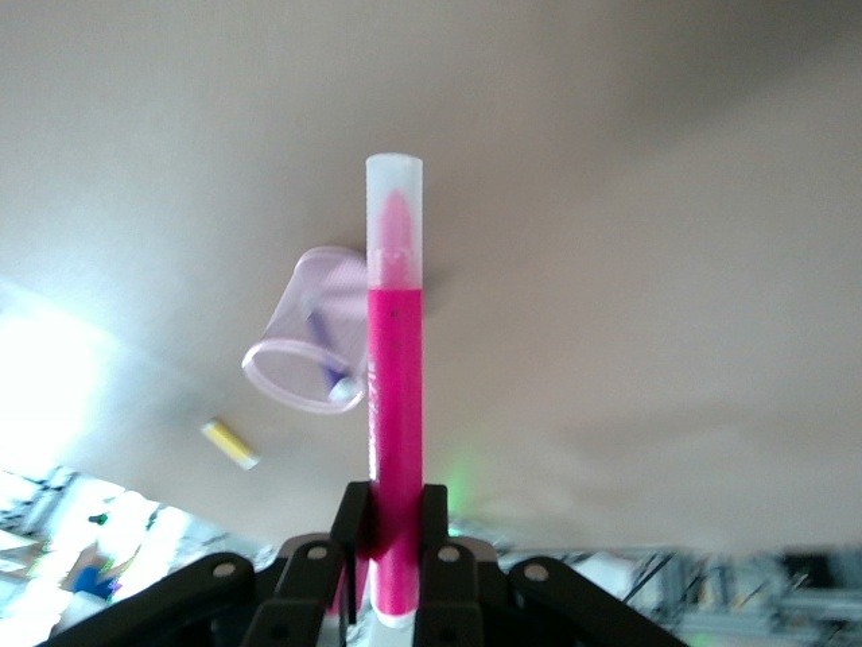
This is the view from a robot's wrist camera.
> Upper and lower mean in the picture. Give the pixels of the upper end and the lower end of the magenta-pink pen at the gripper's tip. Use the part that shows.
<393, 154> and <398, 626>
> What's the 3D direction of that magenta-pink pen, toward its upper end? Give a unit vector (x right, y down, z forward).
[-0.01, -1.00, -0.01]
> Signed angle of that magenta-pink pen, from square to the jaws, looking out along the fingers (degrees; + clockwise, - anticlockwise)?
0
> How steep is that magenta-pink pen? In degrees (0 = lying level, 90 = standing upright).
50 degrees.
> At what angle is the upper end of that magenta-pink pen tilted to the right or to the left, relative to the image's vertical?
1 degree left.
